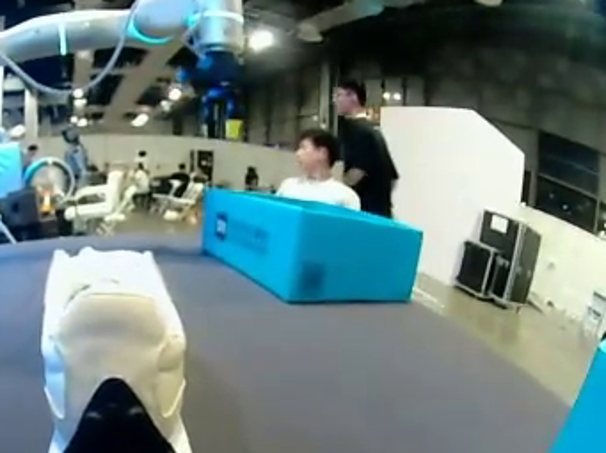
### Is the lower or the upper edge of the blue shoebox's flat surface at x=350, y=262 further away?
Lower.

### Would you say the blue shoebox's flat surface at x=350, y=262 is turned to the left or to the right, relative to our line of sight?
Right.

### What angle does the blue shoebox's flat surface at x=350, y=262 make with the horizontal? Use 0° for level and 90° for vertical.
90°.

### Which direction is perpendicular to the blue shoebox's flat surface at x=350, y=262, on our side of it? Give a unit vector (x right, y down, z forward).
x=0.57, y=0.19, z=-0.80

